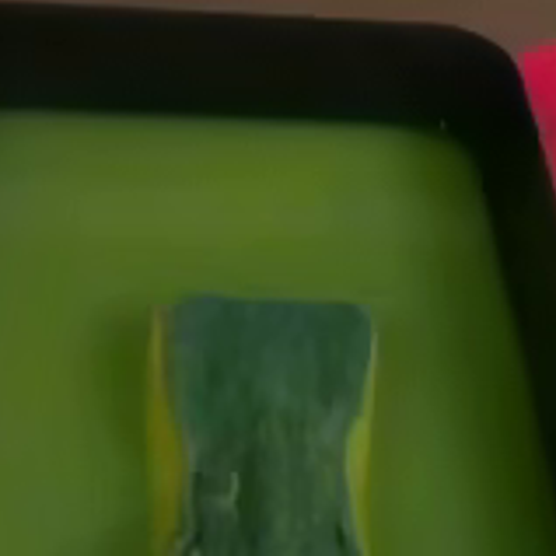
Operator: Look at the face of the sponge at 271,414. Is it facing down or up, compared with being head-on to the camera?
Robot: up
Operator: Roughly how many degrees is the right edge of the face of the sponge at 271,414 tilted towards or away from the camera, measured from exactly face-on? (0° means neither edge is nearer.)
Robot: 3° away from the camera
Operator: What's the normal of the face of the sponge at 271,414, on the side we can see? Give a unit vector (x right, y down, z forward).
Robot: [0.05, -0.64, -0.76]
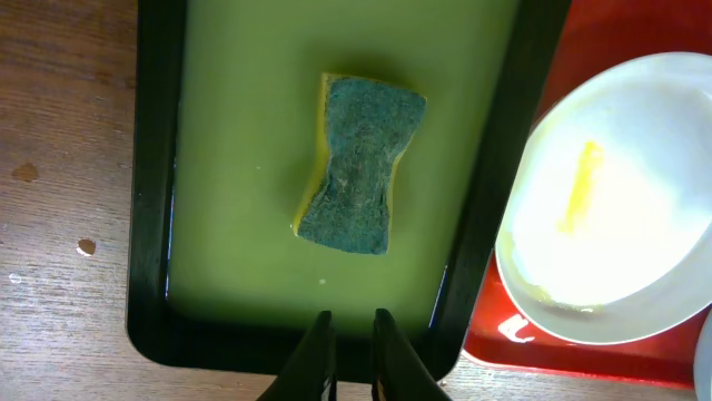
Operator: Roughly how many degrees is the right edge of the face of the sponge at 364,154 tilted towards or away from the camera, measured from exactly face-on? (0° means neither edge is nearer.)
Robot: 4° away from the camera
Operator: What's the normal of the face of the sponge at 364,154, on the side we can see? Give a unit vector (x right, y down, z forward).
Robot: [0.05, 0.27, -0.96]
